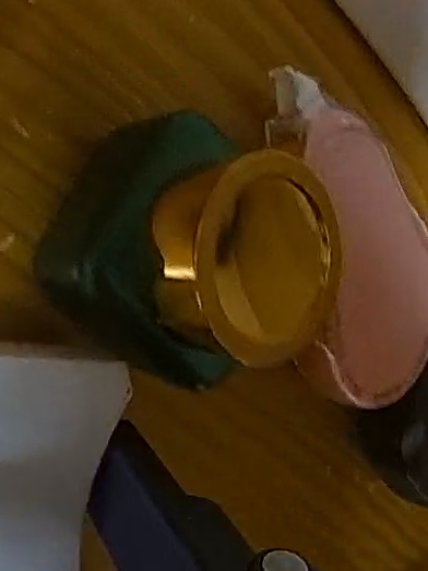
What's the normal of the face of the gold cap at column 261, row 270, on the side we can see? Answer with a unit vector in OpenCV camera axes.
[0.59, 0.08, -0.80]

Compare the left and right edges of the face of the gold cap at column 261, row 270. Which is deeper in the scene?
Right.

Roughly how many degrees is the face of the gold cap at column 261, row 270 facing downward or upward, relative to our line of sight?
Down by 4 deg.

